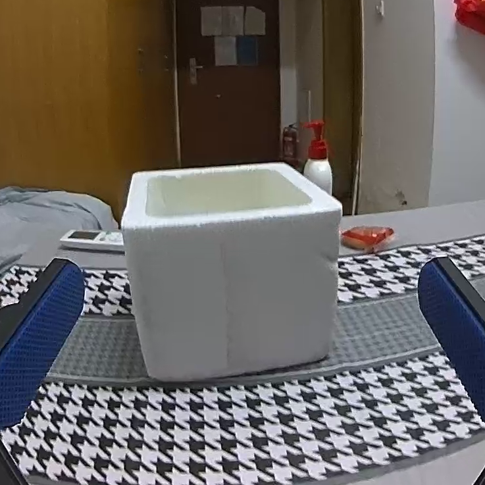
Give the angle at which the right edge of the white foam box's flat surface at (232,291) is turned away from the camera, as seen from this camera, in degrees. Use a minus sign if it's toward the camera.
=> 13
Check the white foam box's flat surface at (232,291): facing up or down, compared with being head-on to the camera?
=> Down.
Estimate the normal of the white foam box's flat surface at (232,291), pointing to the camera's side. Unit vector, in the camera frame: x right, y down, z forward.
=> x=0.22, y=0.40, z=-0.89
